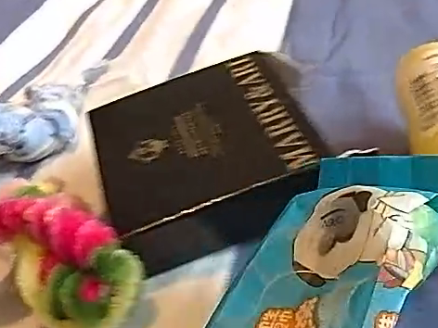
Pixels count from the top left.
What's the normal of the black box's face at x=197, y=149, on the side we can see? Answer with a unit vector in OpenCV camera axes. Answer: x=-0.22, y=-0.73, z=-0.65
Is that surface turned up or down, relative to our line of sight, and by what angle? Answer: 50 deg up
